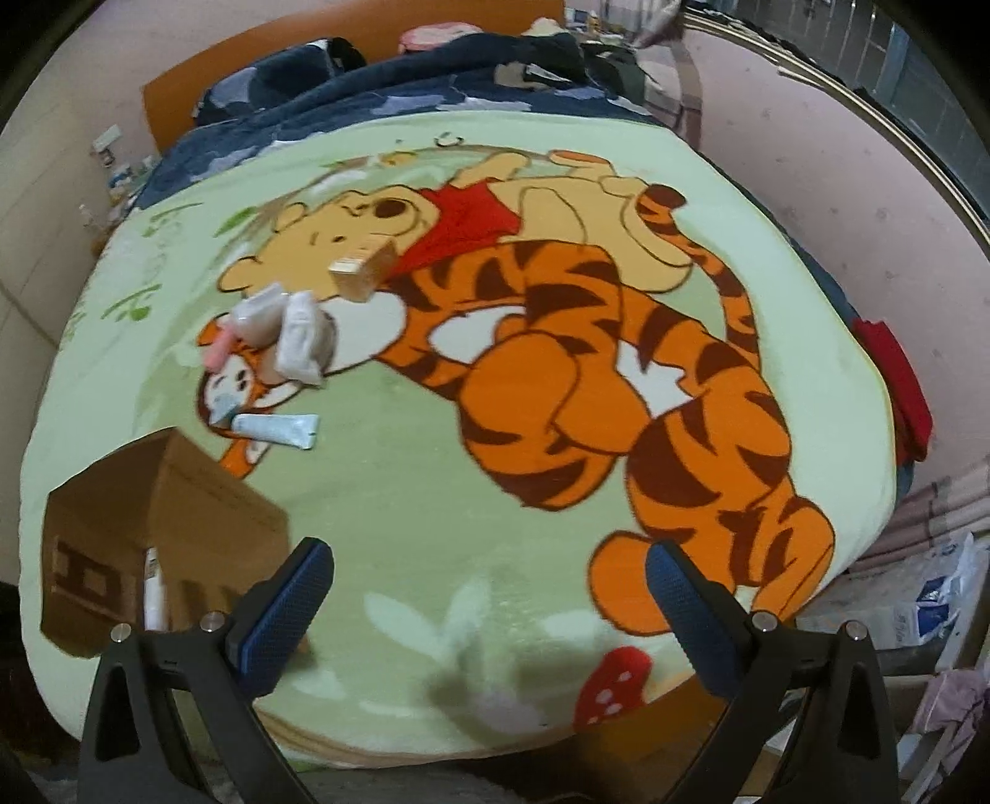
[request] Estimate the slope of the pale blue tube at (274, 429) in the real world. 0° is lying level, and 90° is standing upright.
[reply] 4 degrees
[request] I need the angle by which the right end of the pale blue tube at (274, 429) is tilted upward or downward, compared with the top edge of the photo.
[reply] Downward by 7 degrees
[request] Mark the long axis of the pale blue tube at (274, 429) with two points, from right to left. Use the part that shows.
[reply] (317, 434) and (230, 423)
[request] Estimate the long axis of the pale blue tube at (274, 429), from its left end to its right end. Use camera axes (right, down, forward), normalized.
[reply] x=0.99, y=0.10, z=0.06
